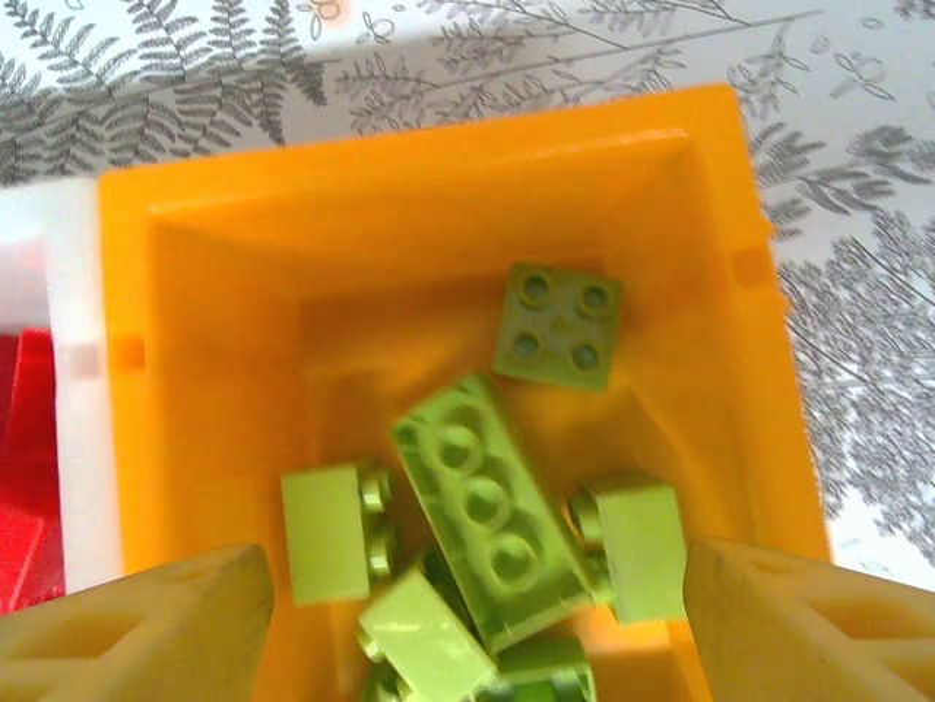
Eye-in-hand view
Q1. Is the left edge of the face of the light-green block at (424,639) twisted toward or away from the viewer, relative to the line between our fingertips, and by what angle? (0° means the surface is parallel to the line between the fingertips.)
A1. away from the viewer by 2°

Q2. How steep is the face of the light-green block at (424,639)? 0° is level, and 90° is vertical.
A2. 2°

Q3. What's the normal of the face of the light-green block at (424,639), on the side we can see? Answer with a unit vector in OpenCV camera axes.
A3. [-0.04, -0.07, -1.00]

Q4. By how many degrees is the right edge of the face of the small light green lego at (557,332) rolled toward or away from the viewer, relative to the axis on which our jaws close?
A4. toward the viewer by 2°

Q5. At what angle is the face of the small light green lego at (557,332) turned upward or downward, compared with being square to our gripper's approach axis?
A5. upward by 31°

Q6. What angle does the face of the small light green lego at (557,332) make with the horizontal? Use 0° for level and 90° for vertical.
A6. 0°

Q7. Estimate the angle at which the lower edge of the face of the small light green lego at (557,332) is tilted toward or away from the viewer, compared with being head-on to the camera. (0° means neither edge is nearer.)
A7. toward the viewer by 8°

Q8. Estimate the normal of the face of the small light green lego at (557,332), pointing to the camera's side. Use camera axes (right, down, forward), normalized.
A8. [-0.04, -0.10, -0.99]

